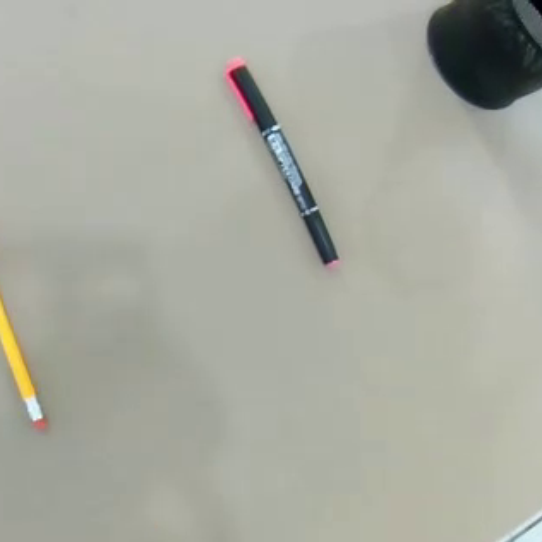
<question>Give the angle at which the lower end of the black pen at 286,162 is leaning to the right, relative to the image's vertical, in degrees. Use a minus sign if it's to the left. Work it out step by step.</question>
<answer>Ends: lower 334,266; upper 232,60
Result: 26</answer>
